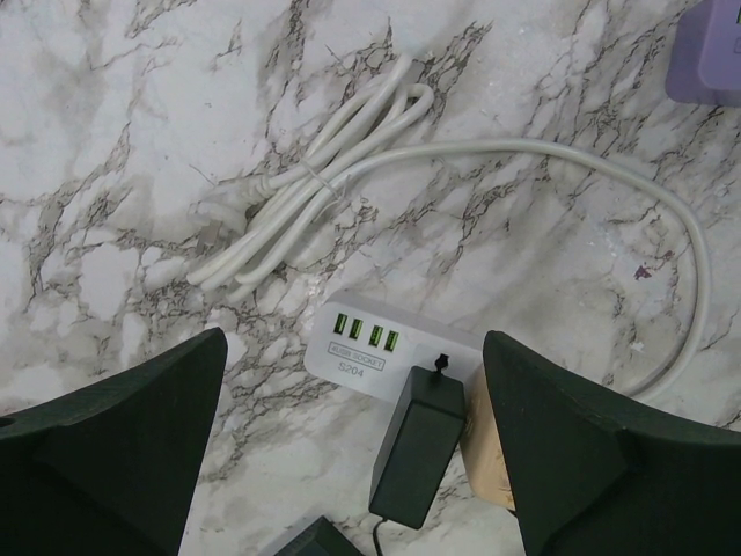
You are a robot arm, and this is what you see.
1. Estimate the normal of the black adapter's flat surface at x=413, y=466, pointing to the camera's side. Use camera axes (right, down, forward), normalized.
(-0.17, 0.17, -0.97)
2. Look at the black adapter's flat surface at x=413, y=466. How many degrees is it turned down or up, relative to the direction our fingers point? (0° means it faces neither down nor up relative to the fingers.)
39° up
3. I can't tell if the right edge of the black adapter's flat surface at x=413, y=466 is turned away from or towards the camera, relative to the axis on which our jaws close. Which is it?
Towards the camera
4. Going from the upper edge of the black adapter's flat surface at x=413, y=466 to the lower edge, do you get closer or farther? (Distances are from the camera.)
Farther
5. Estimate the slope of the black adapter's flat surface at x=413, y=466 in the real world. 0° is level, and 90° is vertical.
3°
